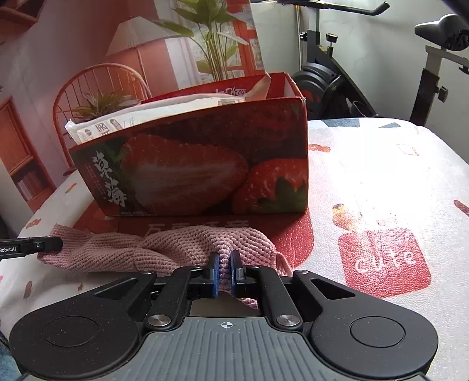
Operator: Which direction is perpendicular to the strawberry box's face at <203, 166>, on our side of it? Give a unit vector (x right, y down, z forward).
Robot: (-0.17, 0.58, -0.80)
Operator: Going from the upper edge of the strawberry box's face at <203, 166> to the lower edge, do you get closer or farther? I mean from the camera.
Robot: Farther.
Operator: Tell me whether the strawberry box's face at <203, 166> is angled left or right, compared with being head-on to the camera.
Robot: Left.
